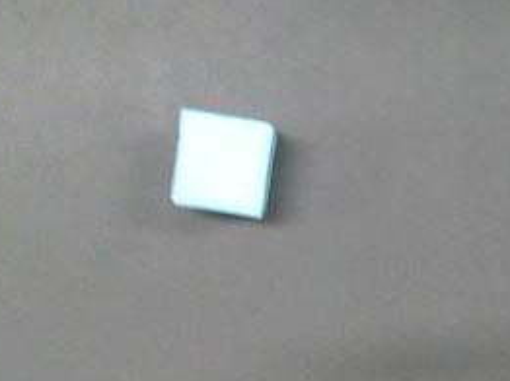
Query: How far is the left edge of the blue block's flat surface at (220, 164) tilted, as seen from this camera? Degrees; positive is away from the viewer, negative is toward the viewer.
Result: 6
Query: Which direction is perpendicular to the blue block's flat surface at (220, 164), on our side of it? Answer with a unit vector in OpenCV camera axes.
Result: [-0.06, 0.02, -1.00]
